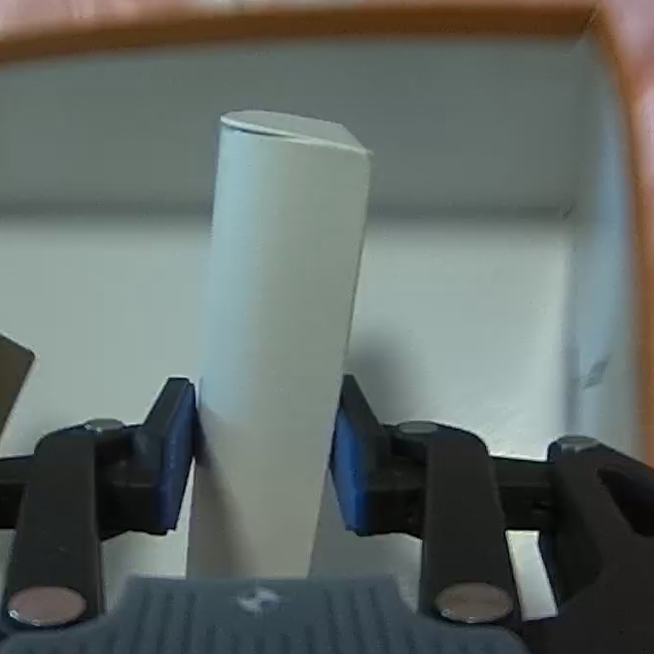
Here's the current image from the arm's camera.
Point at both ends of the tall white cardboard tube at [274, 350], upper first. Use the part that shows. [299, 115] and [248, 583]
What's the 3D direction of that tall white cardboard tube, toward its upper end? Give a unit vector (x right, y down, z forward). (0.12, -0.97, -0.23)
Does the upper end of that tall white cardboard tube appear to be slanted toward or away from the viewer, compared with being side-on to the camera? Toward the viewer
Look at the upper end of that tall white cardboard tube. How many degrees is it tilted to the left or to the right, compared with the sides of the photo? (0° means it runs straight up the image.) 6° to the right
